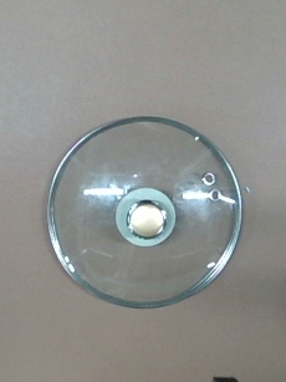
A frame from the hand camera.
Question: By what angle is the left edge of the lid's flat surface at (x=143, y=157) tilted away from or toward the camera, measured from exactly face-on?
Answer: toward by 3°

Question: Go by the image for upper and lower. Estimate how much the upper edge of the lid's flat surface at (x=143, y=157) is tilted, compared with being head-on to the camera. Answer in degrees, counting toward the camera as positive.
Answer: 1

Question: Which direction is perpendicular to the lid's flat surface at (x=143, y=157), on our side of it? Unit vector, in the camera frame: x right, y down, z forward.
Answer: x=0.06, y=0.09, z=-0.99

